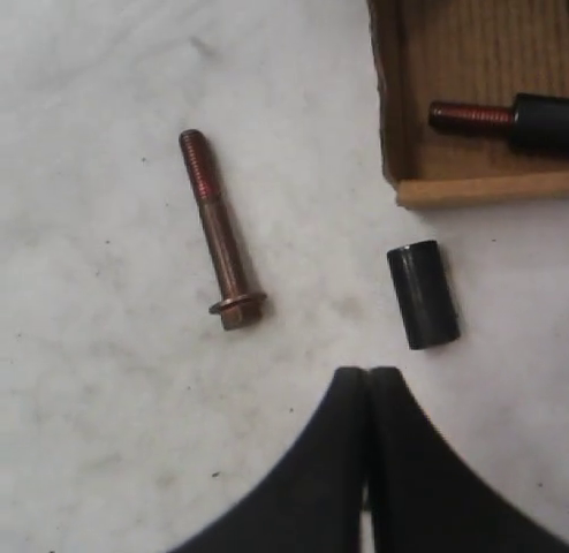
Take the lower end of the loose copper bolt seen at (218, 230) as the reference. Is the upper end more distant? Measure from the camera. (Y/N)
Y
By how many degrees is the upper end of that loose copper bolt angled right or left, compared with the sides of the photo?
15° left
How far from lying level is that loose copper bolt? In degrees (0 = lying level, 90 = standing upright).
7°
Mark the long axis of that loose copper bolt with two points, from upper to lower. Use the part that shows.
(191, 129) and (243, 326)
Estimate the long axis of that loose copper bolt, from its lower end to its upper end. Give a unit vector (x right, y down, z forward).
x=-0.27, y=-0.94, z=0.23
